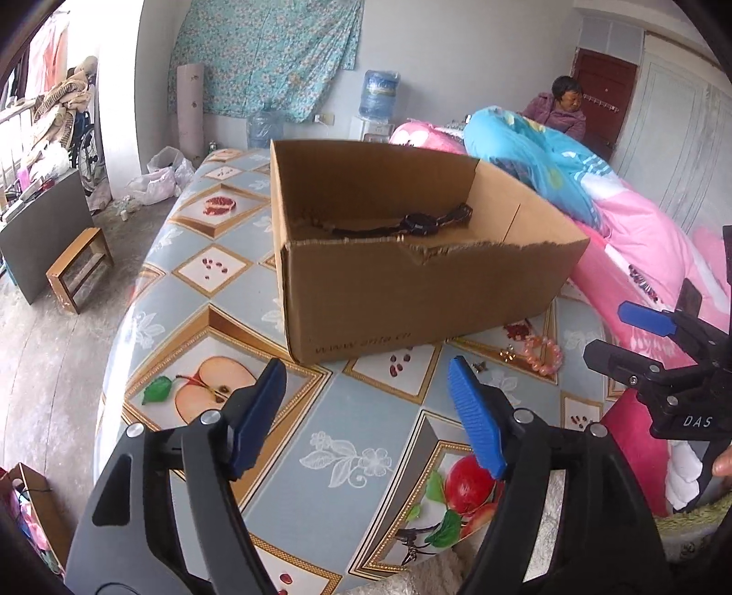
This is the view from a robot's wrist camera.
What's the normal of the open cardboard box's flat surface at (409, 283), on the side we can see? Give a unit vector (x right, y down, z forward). [0.30, 0.73, -0.62]
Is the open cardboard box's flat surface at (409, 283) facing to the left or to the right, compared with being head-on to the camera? Right.
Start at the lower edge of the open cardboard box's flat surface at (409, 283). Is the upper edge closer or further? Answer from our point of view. Closer.
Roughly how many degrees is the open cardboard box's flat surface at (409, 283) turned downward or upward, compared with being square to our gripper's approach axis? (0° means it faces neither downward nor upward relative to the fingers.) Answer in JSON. {"direction": "down", "degrees": 33}
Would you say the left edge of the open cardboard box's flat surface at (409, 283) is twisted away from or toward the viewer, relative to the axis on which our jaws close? Toward.
